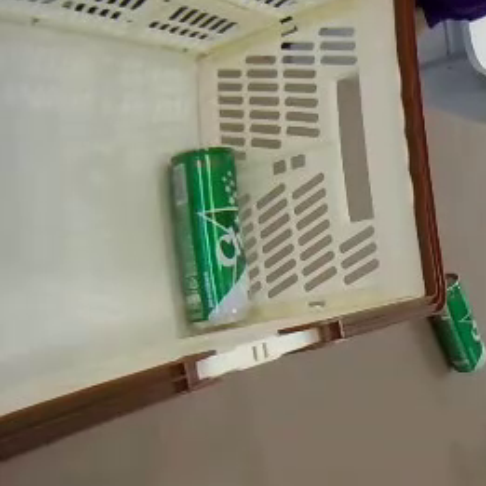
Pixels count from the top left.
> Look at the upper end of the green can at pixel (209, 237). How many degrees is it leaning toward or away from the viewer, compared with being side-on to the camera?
5° away
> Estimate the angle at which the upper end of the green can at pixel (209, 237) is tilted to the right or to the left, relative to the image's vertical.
8° left
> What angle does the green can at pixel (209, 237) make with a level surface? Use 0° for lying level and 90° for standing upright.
0°
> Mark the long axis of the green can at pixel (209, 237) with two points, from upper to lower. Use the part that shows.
(198, 149) and (224, 324)
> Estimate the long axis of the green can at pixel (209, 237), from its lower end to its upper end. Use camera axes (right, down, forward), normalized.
(-0.17, -0.98, 0.07)
